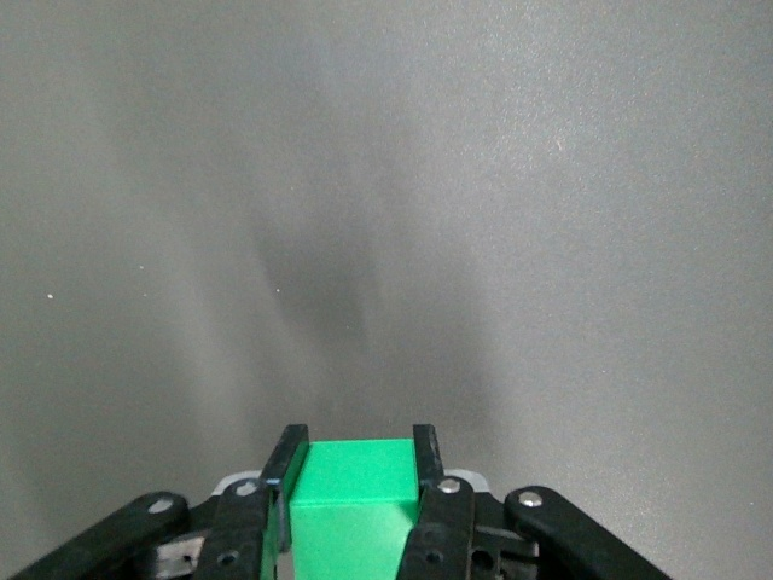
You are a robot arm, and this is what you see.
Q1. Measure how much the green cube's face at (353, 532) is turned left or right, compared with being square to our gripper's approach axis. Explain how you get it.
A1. Normal (right, down, forward): [0.00, 0.12, -0.99]
Fingers: [0.01, -0.08, 1.00]
Result: 0°

